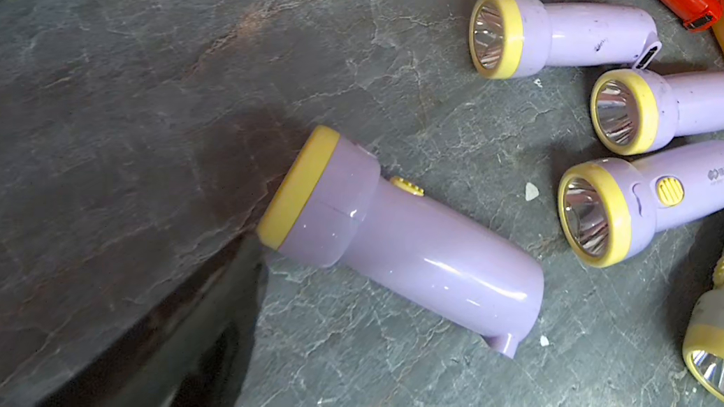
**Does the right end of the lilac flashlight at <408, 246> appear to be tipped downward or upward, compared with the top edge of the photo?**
downward

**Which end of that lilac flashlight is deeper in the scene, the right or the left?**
the right end

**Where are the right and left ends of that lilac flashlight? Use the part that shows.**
<538, 312> and <282, 181>

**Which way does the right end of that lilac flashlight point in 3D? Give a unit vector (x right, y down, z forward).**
(0.87, 0.45, 0.19)

